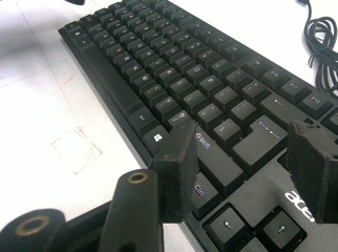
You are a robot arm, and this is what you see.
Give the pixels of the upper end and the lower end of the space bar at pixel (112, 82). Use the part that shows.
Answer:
(87, 48) and (134, 112)
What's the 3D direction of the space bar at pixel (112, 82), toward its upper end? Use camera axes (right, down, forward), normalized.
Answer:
x=-0.48, y=-0.58, z=0.66
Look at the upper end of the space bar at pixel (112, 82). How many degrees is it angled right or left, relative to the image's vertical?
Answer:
37 degrees left
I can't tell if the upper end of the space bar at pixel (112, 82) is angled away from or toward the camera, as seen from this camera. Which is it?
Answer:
Away
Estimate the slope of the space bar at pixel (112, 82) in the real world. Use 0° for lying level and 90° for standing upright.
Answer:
1 degree
